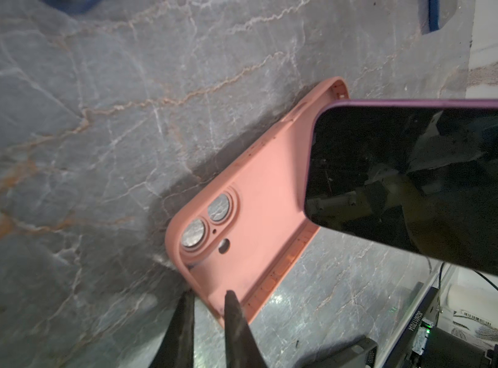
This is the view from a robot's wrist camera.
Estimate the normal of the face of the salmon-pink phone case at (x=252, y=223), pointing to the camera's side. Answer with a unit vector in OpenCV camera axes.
x=0.66, y=0.13, z=-0.74
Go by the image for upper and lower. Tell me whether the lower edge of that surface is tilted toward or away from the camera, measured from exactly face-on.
away from the camera
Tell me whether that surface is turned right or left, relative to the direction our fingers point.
right
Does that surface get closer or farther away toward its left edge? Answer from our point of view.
closer
